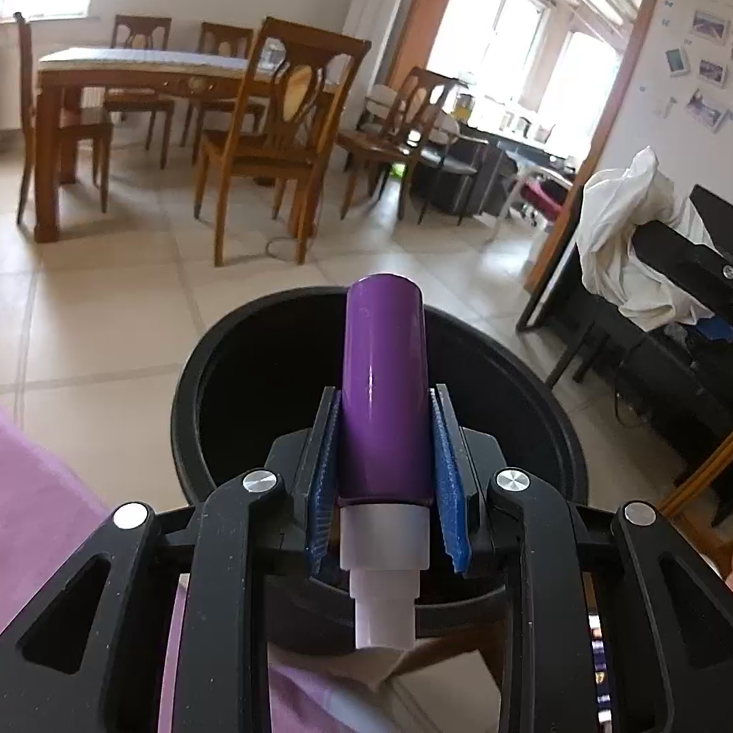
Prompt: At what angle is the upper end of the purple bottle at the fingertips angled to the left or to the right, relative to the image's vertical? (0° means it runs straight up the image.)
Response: Left by 2 degrees.

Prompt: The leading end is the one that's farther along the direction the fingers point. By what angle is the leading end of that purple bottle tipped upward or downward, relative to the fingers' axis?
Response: Up by 39 degrees.

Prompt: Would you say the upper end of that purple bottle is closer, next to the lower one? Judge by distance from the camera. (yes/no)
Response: No.

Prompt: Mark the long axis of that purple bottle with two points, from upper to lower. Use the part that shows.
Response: <380, 274> and <391, 649>

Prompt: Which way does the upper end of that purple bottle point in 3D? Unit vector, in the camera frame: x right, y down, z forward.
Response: (-0.01, -0.89, 0.45)

